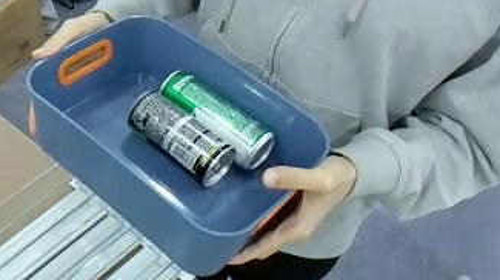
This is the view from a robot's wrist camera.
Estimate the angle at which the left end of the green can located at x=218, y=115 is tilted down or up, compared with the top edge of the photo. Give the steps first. Ends: left x=168, y=76; right x=268, y=156
Result: up by 39 degrees
